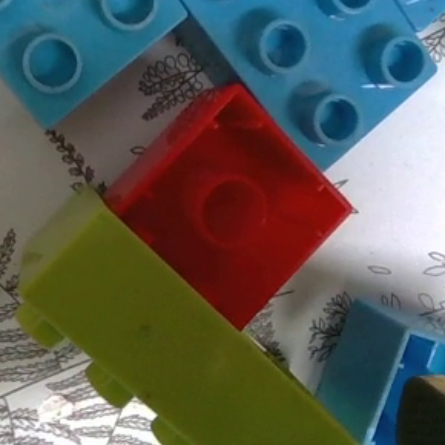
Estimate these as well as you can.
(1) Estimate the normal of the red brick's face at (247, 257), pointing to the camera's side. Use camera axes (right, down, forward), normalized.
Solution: [0.26, 0.12, -0.96]
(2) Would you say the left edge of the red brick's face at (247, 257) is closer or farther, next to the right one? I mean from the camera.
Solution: closer
